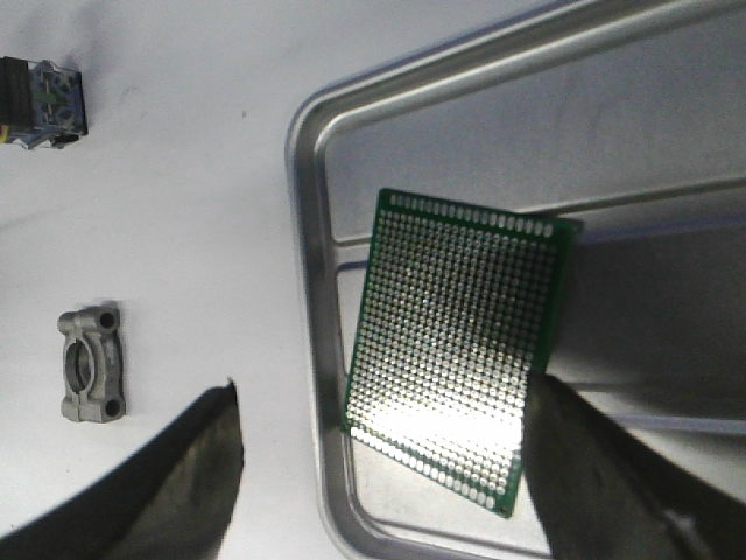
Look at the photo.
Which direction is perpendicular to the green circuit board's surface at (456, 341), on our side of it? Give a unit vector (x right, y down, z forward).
(-0.60, 0.05, -0.80)

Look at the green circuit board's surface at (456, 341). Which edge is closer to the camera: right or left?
right

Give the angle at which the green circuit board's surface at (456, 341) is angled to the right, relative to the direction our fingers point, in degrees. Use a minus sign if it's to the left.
-38

